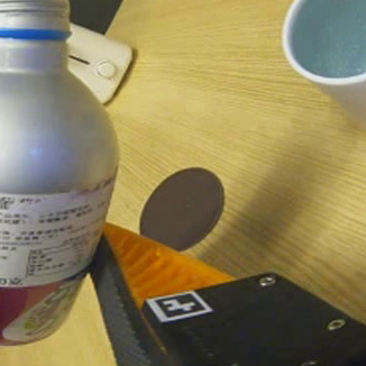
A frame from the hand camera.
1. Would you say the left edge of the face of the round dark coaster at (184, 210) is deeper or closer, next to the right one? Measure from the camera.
deeper
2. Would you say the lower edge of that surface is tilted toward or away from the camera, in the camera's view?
toward
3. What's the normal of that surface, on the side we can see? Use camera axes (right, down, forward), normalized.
(-0.65, -0.23, -0.73)
